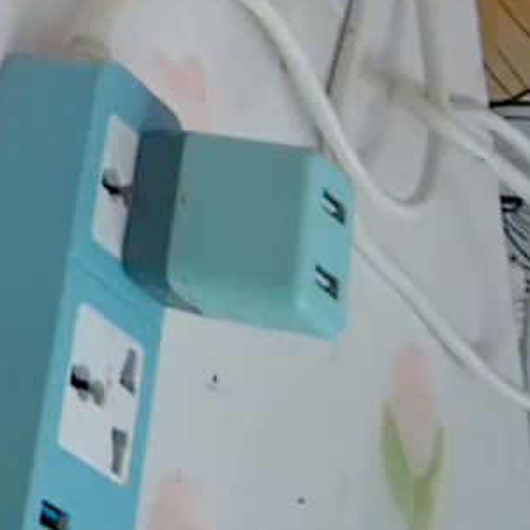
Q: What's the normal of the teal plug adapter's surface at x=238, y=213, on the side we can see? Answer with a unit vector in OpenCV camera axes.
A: [-0.37, -0.33, -0.87]
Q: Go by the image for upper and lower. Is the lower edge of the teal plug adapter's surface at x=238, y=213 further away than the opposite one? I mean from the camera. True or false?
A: False
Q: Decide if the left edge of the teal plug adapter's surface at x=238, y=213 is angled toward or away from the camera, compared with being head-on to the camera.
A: Away
